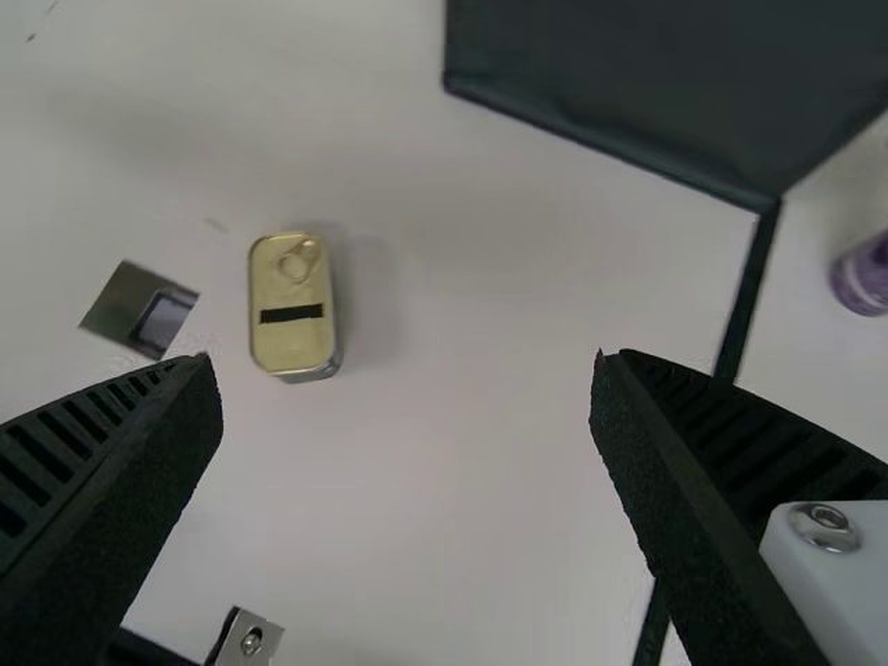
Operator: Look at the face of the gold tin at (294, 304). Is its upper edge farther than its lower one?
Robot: yes
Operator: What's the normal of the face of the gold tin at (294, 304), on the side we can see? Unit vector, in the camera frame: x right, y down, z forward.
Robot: x=0.04, y=-0.26, z=-0.96
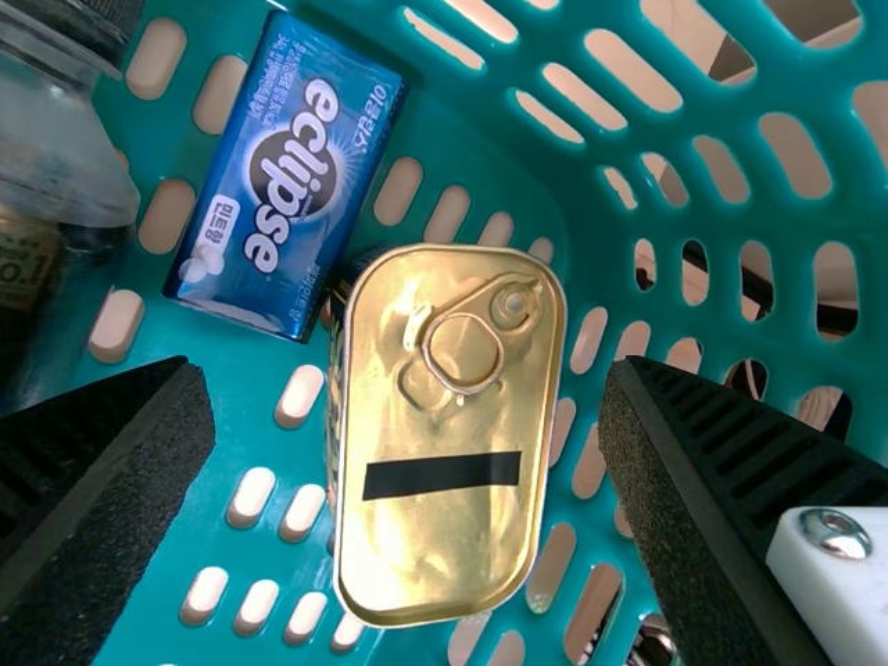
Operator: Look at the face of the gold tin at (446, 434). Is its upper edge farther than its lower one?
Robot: no
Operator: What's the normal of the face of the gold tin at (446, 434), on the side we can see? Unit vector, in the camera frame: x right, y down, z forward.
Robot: x=0.30, y=0.21, z=-0.93
